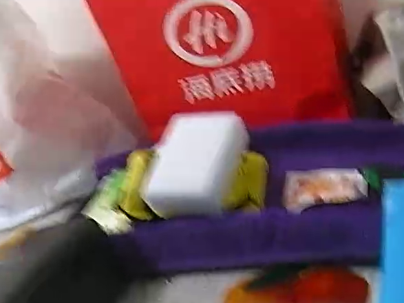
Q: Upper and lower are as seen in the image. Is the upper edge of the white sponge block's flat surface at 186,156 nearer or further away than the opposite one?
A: Further away.
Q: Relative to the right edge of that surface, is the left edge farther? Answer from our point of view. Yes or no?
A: Yes.
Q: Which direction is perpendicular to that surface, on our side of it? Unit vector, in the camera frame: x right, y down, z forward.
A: [-0.34, -0.64, -0.69]
